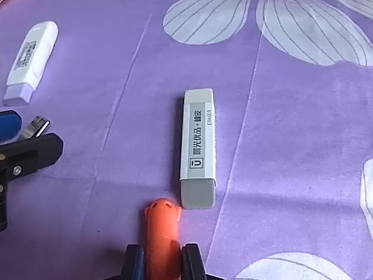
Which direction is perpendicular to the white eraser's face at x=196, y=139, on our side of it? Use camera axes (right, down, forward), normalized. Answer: [-0.15, -0.56, -0.82]
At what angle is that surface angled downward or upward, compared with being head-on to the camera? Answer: up by 34°
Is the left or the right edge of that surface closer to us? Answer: right
